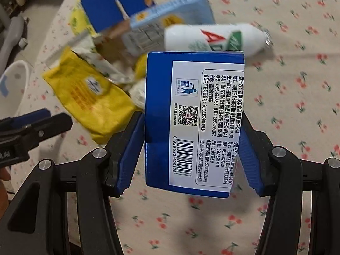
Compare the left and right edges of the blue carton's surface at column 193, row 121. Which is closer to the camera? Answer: Right.
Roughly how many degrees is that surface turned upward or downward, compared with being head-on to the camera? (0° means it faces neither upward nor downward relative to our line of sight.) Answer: Down by 14 deg.
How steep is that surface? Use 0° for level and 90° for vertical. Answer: 25 deg.
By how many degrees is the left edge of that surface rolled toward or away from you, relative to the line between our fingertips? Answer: Away by 16 deg.
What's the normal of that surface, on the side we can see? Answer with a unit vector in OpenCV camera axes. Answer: x=-0.37, y=0.25, z=-0.90
